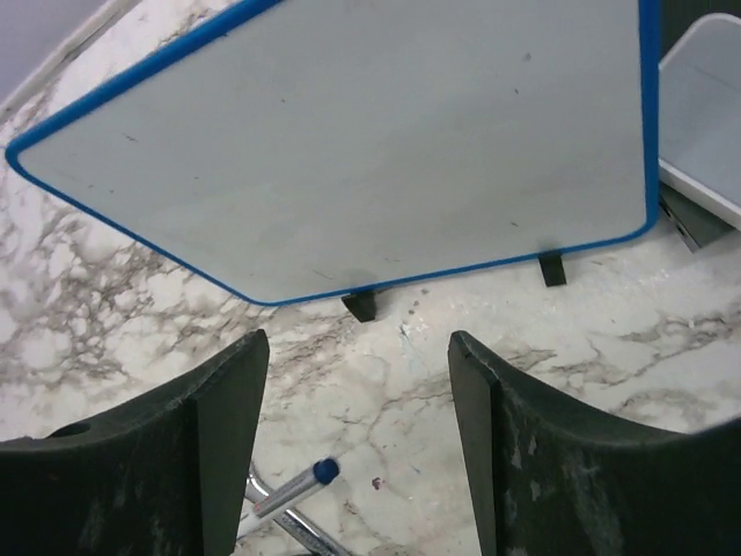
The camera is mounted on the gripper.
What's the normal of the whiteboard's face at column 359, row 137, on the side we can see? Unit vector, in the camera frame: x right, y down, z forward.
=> (-0.07, 0.89, -0.44)
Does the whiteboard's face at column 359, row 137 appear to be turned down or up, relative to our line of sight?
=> Down.
